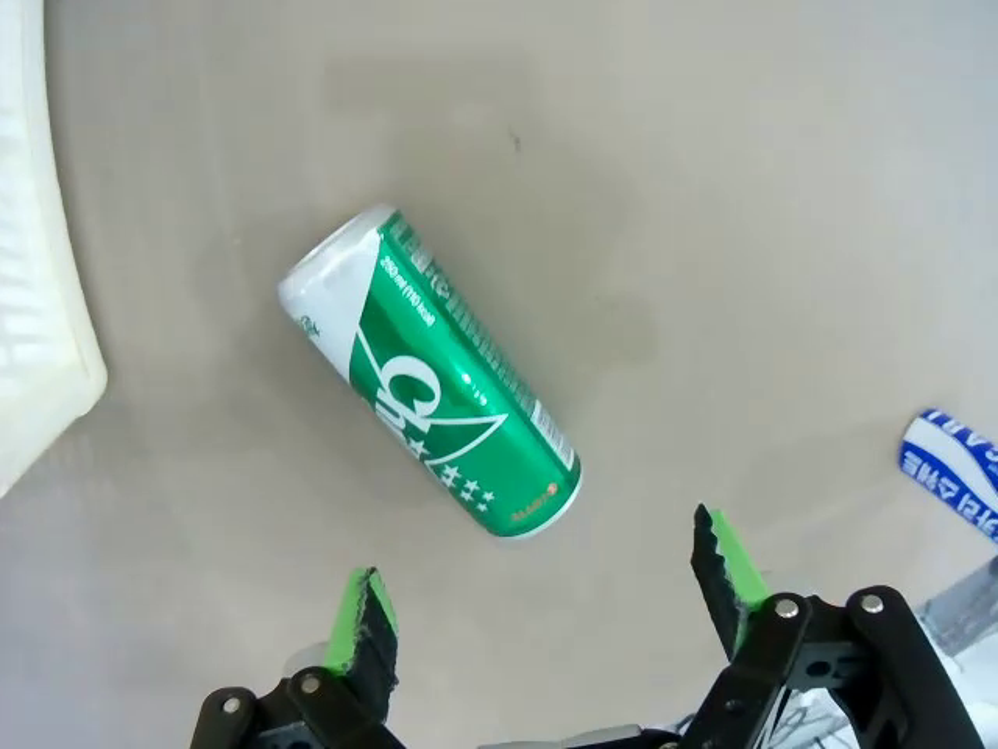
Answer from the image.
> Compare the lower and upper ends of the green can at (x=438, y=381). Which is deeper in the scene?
the lower end
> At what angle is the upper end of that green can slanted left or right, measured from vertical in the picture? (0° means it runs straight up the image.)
40° left
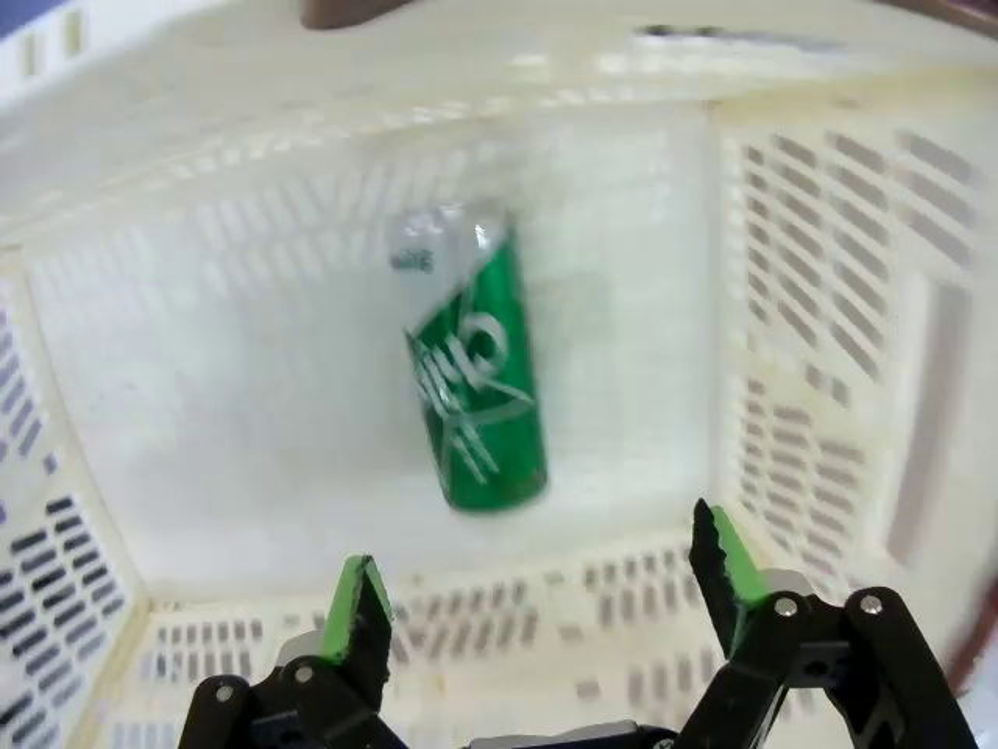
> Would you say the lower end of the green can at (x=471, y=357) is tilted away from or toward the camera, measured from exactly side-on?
away from the camera
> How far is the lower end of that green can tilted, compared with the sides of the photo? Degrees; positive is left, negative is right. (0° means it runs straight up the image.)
-10
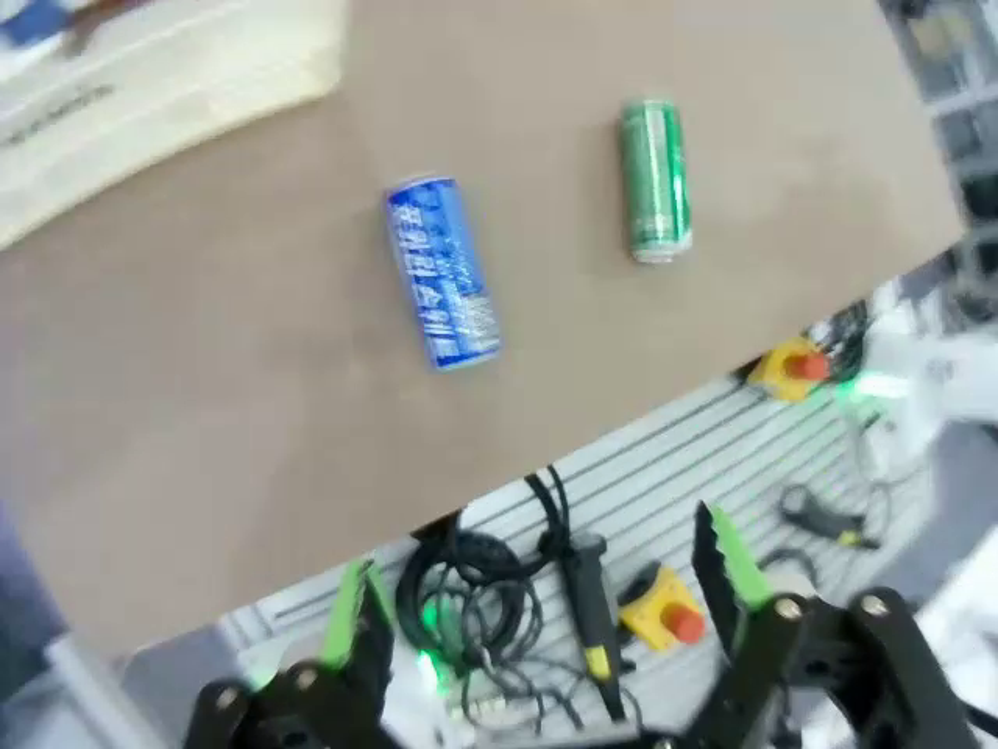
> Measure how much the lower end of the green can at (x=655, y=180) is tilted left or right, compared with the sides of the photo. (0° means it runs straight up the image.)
5° right
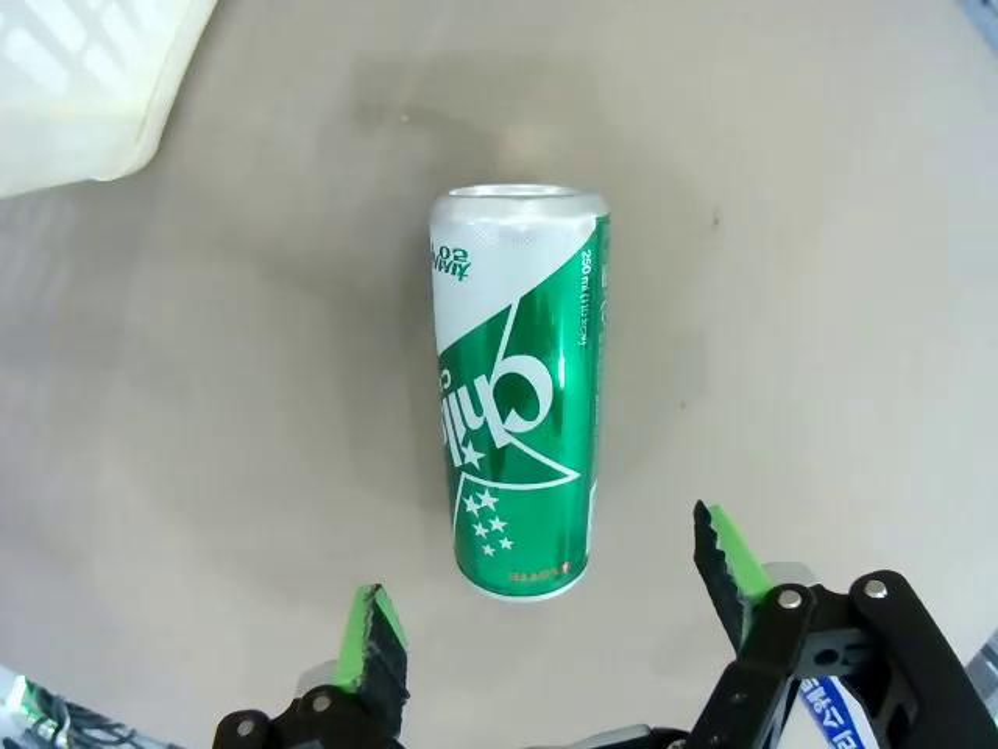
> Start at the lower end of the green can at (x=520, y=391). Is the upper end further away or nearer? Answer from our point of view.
nearer
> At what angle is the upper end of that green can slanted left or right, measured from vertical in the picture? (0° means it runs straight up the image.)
1° left
